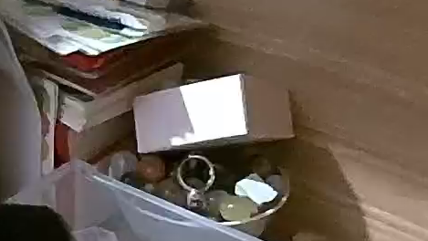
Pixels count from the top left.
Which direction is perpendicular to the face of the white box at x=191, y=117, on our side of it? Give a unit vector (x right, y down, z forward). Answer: (-0.48, 0.00, -0.88)
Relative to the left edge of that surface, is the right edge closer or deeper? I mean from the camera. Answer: closer
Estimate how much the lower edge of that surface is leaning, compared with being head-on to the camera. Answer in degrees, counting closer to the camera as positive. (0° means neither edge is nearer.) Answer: 0
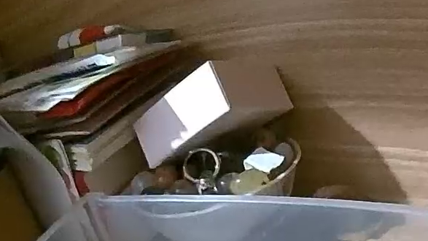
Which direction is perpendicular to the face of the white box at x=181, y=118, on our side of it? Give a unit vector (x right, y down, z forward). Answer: (-0.61, 0.09, -0.79)
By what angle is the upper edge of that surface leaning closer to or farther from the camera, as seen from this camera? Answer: closer by 7°
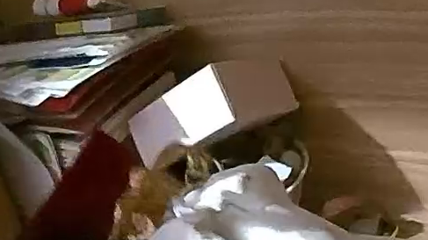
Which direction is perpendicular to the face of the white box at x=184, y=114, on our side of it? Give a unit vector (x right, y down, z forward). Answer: (-0.58, 0.17, -0.80)
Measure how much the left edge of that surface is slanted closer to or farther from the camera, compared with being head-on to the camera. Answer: farther by 39°
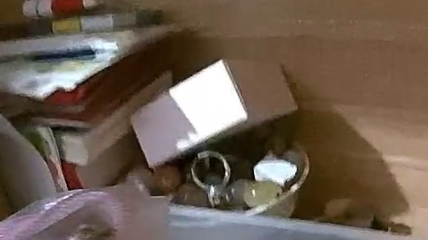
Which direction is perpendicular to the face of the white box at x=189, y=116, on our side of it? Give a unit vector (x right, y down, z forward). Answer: (-0.49, 0.14, -0.86)
